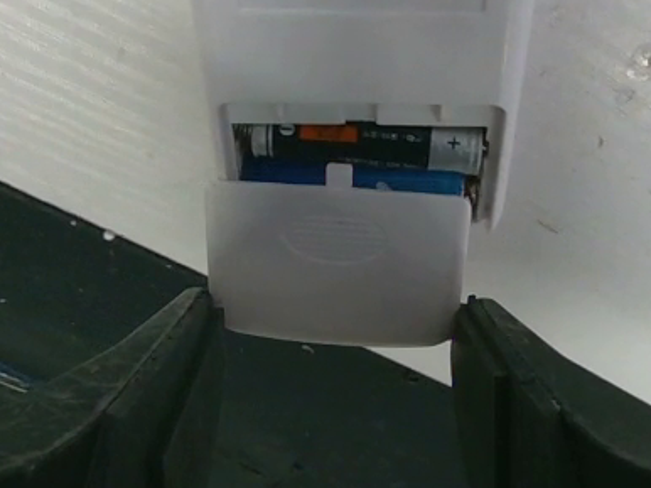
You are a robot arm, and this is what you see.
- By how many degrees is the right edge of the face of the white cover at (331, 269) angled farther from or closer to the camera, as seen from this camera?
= 5° closer
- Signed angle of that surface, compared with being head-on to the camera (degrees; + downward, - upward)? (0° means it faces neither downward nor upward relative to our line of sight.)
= 31
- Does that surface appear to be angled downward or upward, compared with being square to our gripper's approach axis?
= up
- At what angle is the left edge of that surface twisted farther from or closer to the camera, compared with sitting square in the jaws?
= 3° farther
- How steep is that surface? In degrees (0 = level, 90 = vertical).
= 12°
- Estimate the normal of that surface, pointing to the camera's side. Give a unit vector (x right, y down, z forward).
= x=-0.08, y=0.49, z=-0.87
